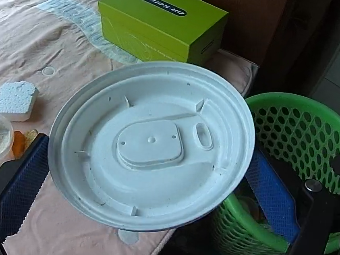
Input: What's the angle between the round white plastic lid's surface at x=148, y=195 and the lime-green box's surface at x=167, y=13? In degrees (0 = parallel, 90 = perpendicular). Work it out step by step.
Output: Normal (right, down, forward): (-0.05, -0.44, -0.90)
Other normal: (0.08, -0.52, -0.85)
Result: 10 degrees.
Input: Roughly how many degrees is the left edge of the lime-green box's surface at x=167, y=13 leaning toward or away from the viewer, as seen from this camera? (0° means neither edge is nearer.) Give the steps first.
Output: Normal (right, down, forward): (0.08, -0.52, -0.85)
Result: 6 degrees toward the viewer.
